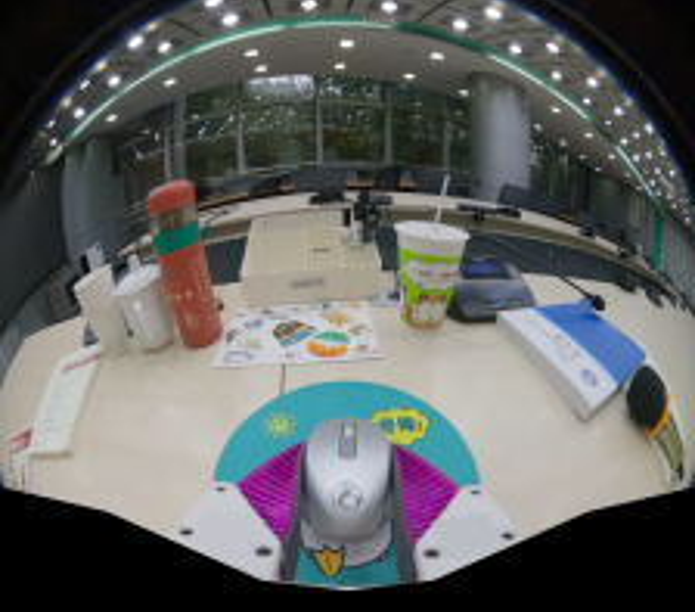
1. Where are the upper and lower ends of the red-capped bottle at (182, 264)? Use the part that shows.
(169, 183) and (205, 345)
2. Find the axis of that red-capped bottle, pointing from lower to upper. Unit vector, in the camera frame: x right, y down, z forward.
(-0.03, -0.90, -0.43)
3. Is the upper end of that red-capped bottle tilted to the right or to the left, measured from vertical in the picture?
To the left
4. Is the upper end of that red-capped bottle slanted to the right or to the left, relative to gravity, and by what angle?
1 degree to the right
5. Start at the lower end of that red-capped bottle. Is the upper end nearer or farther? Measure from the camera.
Nearer
